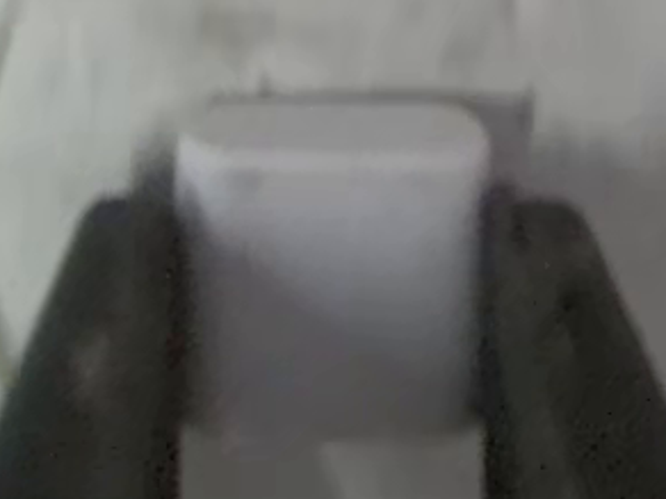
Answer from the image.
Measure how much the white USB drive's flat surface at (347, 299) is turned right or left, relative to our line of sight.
Right by 2 degrees

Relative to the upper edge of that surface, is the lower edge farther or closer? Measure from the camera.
Farther

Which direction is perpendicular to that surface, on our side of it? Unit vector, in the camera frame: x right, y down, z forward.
x=0.02, y=0.47, z=-0.88

